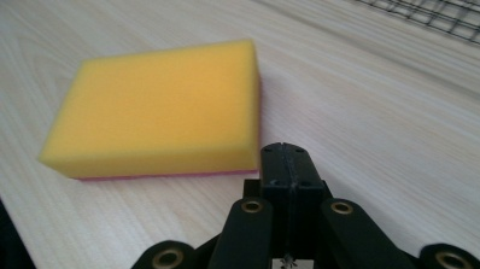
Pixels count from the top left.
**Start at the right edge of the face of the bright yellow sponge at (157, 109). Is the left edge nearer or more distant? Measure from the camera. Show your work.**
Normal (right, down, forward): [-0.20, -0.48, -0.85]
Result: more distant

